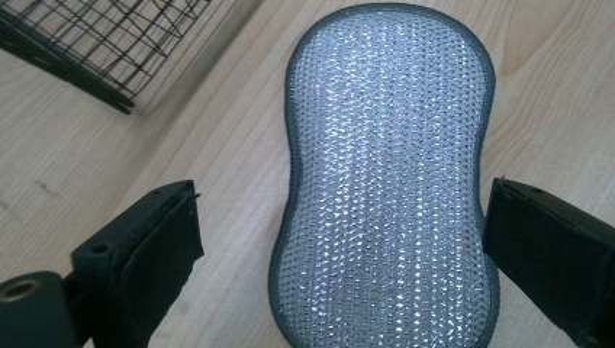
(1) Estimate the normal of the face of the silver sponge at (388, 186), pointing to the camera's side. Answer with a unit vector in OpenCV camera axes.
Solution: (-0.08, -0.13, -0.99)
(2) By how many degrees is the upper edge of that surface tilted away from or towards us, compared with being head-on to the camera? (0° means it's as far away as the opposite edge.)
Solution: 5° away.
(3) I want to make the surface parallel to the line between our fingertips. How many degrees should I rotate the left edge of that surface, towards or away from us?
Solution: Turn it 5° towards us.
